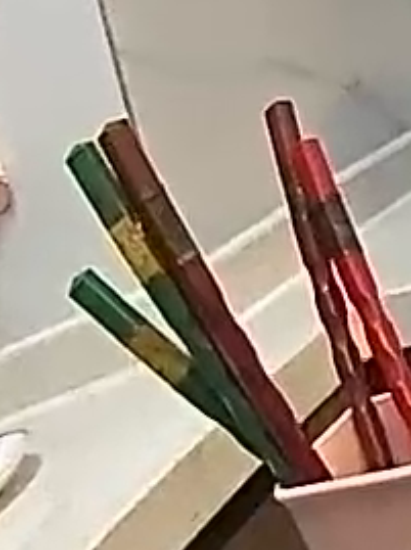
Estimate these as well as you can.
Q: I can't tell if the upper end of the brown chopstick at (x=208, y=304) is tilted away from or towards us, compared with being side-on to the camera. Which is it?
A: towards us
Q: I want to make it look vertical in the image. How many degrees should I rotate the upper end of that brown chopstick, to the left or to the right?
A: turn it 30° to the right
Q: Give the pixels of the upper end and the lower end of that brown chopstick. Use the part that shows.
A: (x=108, y=123) and (x=318, y=482)
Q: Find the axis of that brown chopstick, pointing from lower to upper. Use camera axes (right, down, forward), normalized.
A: (-0.54, -0.83, -0.12)
